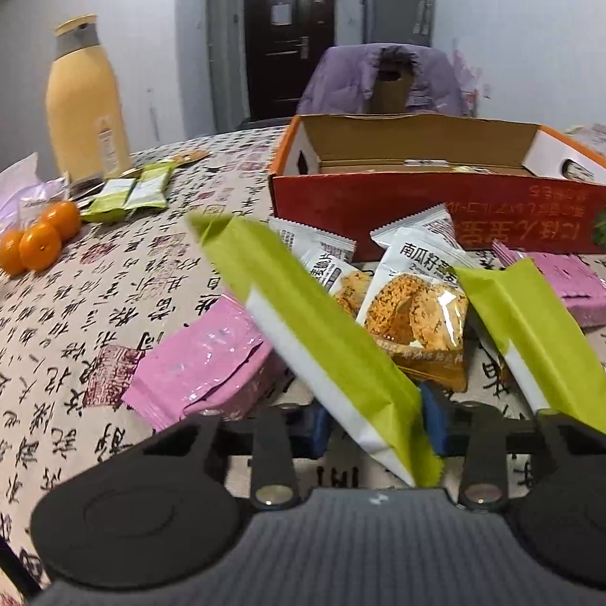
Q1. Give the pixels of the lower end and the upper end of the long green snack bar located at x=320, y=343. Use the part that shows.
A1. x=443, y=477 and x=207, y=200

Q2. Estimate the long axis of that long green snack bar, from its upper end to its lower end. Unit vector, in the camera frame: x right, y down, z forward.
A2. x=0.64, y=0.76, z=-0.14

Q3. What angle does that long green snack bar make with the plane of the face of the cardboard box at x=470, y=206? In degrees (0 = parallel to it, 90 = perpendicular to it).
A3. 36 degrees

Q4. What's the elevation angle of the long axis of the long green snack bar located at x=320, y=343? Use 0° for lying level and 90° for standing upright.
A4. 34 degrees

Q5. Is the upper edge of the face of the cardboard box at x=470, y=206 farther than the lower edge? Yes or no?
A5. no

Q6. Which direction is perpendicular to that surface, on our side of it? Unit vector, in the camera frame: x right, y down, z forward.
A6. x=-0.03, y=0.67, z=-0.74

